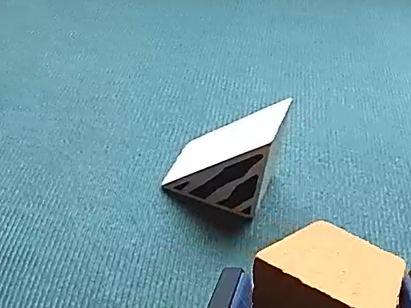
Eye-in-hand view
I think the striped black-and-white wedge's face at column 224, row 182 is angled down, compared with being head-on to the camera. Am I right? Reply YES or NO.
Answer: YES
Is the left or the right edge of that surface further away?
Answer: the left edge
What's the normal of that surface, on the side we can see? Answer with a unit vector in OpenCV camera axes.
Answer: x=-0.38, y=0.60, z=-0.70
